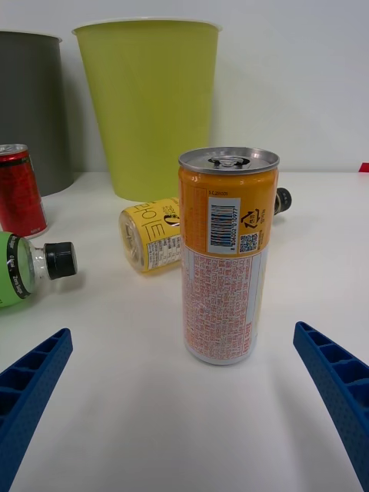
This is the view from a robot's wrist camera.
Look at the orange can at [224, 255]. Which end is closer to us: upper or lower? upper
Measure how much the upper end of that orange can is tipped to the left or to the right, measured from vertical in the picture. right by 1 degree
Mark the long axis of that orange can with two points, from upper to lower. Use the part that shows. [226, 147] and [221, 364]
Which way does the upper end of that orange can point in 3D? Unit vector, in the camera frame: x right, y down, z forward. [-0.05, -0.86, -0.51]
